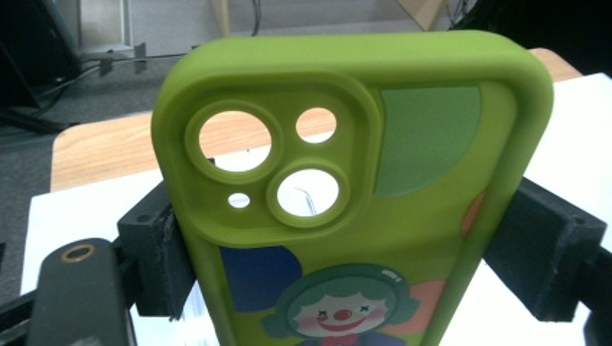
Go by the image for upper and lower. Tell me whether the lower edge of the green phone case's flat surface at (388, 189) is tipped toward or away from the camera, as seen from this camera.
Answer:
away from the camera
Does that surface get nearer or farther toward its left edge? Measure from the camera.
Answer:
nearer
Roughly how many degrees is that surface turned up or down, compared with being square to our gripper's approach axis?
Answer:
down by 14°
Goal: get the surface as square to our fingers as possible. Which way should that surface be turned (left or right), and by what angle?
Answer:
turn it left by 5°
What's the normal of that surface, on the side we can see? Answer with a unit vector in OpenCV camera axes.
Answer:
x=0.08, y=0.52, z=-0.85
